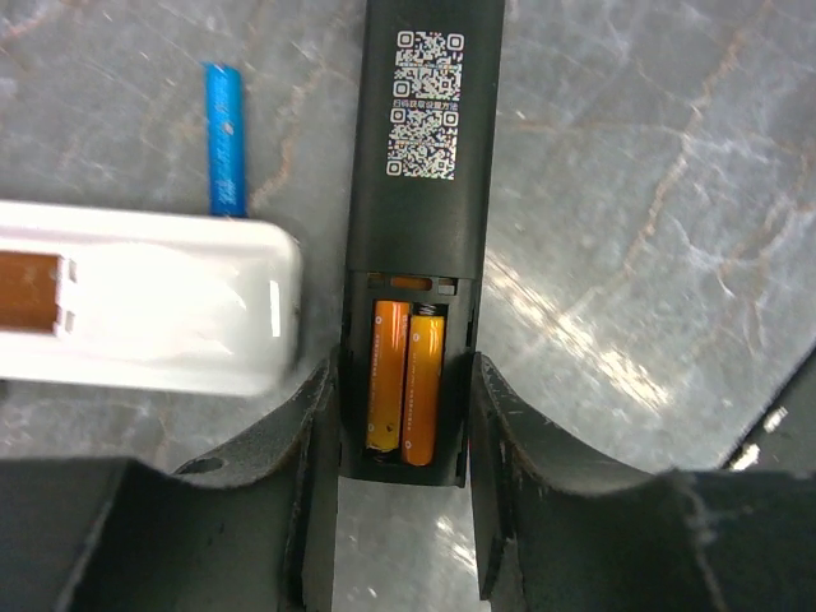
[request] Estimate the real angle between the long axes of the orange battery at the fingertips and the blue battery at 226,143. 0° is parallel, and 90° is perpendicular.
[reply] 6 deg
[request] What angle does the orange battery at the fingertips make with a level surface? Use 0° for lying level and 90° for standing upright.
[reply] 1 deg
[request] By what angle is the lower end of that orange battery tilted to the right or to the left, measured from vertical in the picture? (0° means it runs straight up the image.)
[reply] 4 deg to the left
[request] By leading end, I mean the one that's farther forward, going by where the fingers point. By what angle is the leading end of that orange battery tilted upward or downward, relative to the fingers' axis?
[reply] 41 deg upward
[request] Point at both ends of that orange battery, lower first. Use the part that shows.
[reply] 381,450 and 392,301
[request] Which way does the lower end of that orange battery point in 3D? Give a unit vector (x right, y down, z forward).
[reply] x=-0.08, y=1.00, z=0.02
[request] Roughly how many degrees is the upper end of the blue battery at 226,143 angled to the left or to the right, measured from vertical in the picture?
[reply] 1 deg to the left
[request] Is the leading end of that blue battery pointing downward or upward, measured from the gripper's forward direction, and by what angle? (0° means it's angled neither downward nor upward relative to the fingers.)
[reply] 41 deg upward
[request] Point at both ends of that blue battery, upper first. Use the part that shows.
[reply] 225,64 and 228,216
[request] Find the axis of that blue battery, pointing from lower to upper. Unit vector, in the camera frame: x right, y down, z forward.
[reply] x=-0.02, y=-1.00, z=-0.01
